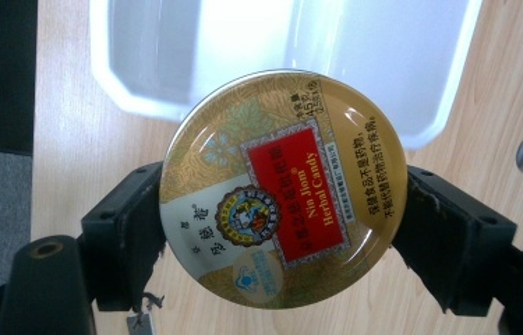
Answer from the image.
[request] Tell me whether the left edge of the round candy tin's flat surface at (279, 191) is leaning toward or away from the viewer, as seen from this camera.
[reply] Toward.
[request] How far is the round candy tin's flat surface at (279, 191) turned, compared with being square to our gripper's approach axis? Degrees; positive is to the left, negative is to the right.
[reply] -3
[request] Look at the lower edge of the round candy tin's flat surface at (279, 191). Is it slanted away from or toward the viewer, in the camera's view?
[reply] Away.
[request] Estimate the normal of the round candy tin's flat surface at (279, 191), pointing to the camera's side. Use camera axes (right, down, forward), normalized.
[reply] x=0.10, y=0.22, z=-0.97
